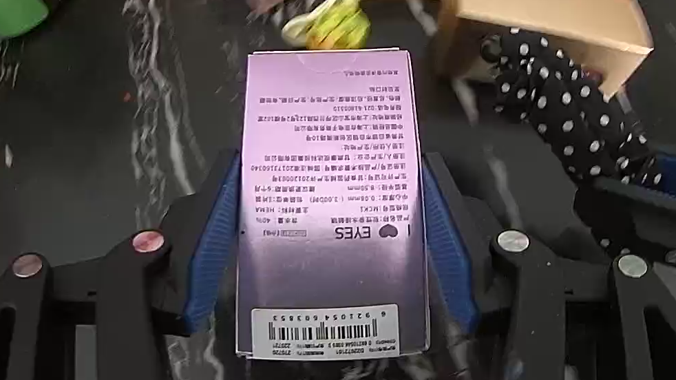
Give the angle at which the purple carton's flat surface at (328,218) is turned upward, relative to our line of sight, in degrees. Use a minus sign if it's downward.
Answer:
5
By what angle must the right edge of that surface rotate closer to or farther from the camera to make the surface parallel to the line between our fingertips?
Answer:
0°
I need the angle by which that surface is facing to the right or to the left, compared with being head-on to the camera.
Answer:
1° to the right
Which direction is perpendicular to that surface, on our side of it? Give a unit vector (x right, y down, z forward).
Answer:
[0.04, -0.16, -0.99]
